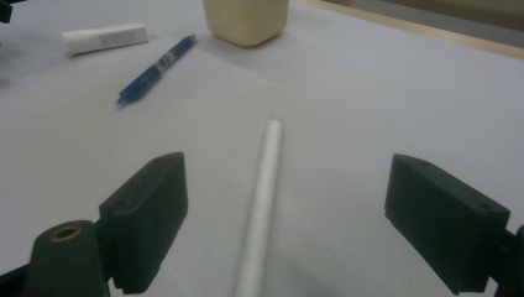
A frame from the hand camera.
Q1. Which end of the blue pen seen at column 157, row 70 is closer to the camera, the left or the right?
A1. Left

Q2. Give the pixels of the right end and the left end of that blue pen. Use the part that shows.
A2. column 194, row 35 and column 119, row 105

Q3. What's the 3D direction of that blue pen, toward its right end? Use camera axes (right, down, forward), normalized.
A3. (0.27, -0.69, 0.67)

